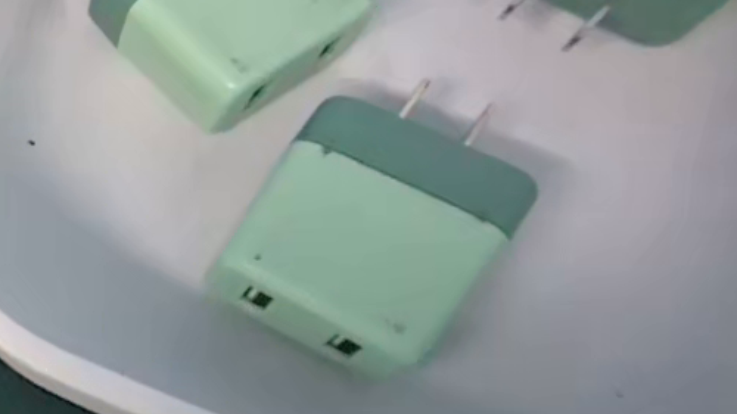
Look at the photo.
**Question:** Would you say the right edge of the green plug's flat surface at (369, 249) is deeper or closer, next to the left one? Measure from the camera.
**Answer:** deeper

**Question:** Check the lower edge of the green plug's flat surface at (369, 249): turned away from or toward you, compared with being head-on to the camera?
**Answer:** toward

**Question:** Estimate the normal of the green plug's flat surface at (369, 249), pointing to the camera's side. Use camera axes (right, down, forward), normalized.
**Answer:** (0.23, -0.33, -0.91)

